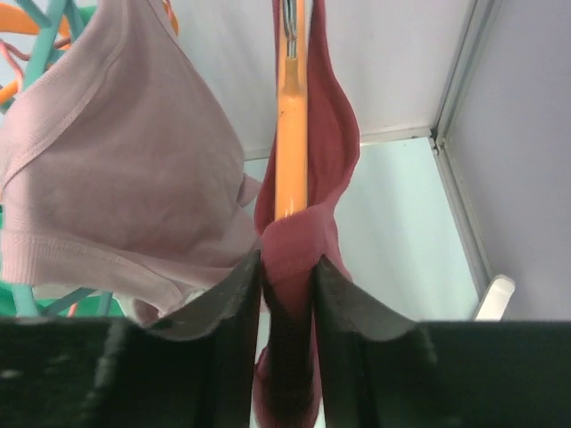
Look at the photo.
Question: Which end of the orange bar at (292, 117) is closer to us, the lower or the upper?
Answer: The lower end.

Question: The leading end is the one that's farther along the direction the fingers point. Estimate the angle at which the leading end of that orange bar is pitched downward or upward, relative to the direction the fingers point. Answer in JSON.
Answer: {"direction": "up", "degrees": 29}

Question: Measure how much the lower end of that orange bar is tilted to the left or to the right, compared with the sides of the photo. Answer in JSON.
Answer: {"direction": "left", "degrees": 1}

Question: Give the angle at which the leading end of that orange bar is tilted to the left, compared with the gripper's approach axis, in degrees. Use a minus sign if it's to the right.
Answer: -1

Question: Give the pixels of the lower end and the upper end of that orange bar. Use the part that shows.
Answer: (291, 219) and (293, 0)

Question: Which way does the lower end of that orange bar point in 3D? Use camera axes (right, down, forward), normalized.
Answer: x=-0.01, y=0.98, z=-0.18

